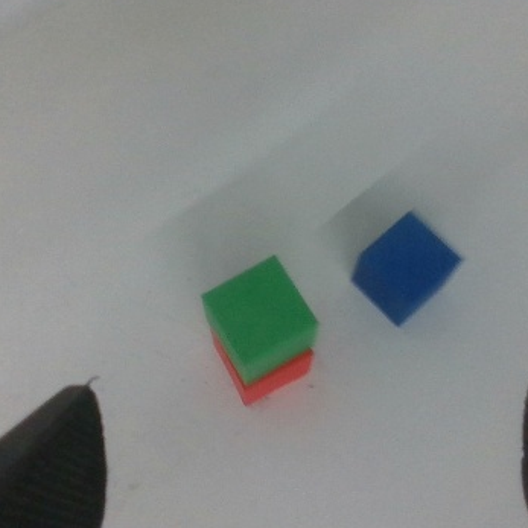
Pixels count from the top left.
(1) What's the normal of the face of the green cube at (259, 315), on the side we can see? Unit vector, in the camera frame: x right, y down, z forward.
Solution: x=-0.03, y=-0.38, z=-0.93
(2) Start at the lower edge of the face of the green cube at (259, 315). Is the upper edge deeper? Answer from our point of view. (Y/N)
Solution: Y
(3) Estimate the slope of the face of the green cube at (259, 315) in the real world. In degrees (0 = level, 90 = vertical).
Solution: 0 degrees
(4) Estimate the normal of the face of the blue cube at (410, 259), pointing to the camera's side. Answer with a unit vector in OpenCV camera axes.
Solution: x=-0.05, y=-0.35, z=-0.93
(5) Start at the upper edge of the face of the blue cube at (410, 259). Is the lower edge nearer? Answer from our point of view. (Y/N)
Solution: Y
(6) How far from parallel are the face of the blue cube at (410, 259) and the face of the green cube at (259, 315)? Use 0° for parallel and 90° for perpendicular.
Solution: 2 degrees
